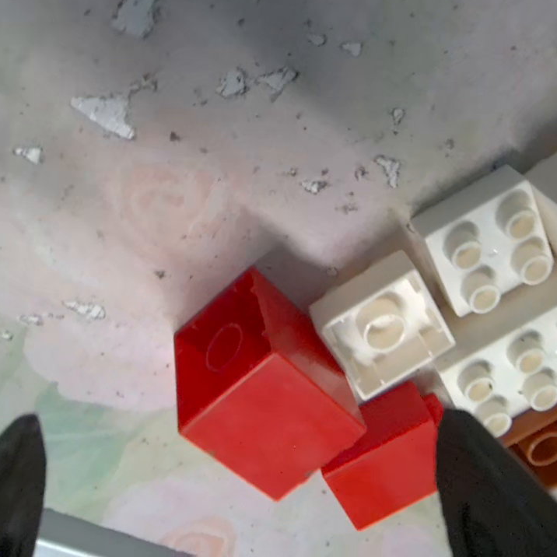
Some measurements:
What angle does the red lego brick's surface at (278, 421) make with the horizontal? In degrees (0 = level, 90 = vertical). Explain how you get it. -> Normal (right, down, forward): [0.20, 0.61, -0.77]
Up: [0.21, 0.60, -0.77]
Result: 1 degree
